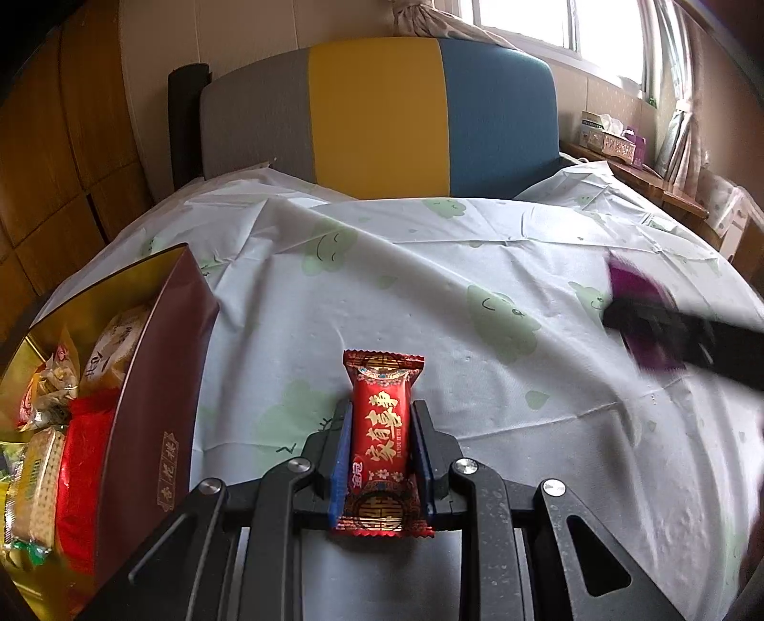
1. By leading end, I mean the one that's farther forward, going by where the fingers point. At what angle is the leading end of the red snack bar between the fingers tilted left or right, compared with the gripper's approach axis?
0°.
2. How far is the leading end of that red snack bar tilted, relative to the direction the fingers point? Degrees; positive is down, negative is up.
-35
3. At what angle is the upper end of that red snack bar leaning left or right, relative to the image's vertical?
0°.
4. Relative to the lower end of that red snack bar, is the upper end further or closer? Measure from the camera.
Further.
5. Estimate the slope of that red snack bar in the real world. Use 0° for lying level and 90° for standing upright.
4°.
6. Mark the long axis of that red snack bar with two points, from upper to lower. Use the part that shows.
[380, 349] and [381, 538]
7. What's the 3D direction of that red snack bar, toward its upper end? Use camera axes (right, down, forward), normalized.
(-0.01, -0.72, 0.69)
